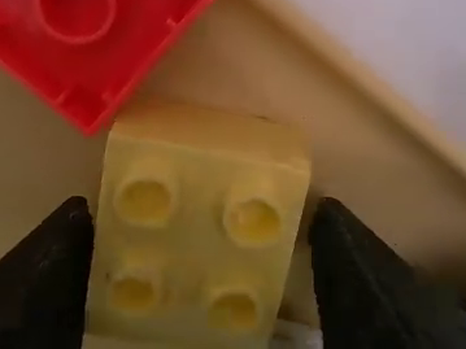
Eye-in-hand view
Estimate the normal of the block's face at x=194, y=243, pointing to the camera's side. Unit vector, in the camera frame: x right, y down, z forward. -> x=0.04, y=0.41, z=-0.91
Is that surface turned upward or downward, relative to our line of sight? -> Down
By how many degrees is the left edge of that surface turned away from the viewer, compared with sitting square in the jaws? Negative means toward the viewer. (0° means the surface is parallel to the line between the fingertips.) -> 1
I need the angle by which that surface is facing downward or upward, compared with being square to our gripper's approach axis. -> 16° up
